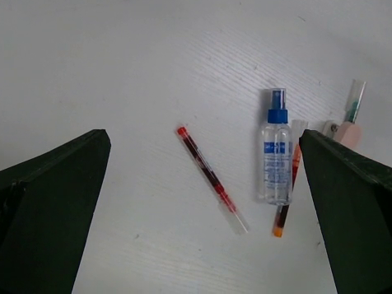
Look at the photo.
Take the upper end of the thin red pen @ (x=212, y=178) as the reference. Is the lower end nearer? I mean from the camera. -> No
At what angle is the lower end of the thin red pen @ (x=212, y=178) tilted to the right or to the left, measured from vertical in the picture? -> Right by 33 degrees
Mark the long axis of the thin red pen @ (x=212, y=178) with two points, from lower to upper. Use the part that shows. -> (x=246, y=231) and (x=179, y=127)
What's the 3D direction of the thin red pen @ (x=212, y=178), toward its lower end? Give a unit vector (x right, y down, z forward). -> x=0.53, y=0.81, z=0.25
